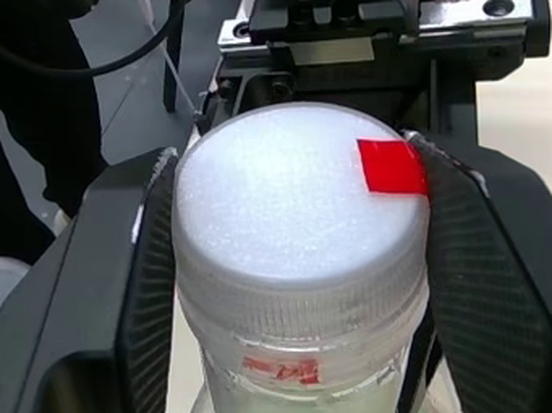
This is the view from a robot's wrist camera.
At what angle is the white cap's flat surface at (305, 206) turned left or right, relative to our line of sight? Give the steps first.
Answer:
Normal (right, down, forward): [-0.04, -0.65, -0.76]
Result: Left by 1°
